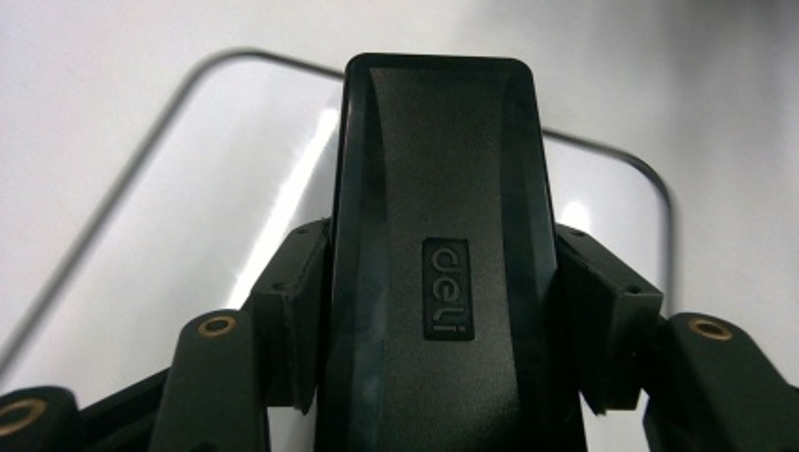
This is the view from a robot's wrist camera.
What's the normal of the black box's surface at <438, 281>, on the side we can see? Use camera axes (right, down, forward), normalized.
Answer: x=0.05, y=-0.40, z=-0.91
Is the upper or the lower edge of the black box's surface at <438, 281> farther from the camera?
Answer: upper
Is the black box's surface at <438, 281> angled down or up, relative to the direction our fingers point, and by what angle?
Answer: 41 degrees up
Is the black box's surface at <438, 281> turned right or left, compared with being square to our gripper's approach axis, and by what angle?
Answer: 4 degrees right
